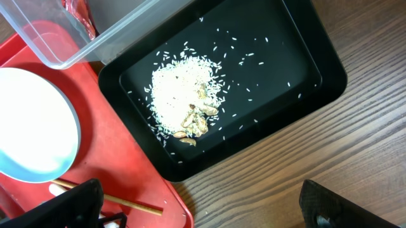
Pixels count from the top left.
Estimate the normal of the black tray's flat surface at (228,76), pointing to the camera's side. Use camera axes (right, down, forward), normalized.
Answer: x=-0.07, y=0.24, z=-0.97
